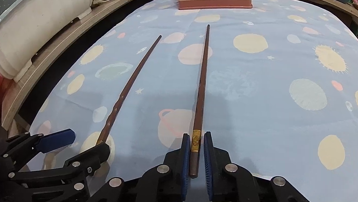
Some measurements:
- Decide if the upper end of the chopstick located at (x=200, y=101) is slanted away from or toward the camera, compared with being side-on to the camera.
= away from the camera
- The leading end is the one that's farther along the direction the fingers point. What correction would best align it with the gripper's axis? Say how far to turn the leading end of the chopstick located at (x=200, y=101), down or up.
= turn it down by 37 deg
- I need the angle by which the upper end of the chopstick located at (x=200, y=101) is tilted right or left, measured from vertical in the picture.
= right by 6 deg
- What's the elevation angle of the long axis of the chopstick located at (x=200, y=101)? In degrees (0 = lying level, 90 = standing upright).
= 1 deg
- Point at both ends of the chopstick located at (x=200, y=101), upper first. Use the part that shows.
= (x=208, y=24) and (x=191, y=178)
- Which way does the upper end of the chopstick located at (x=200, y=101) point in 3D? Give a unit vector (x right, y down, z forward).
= x=0.17, y=-0.79, z=0.59
